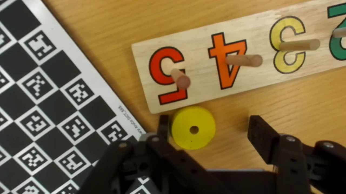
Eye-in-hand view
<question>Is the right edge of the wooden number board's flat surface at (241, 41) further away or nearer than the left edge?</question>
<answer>further away</answer>
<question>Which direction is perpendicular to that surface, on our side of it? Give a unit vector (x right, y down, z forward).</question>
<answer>(0.08, 0.23, -0.97)</answer>
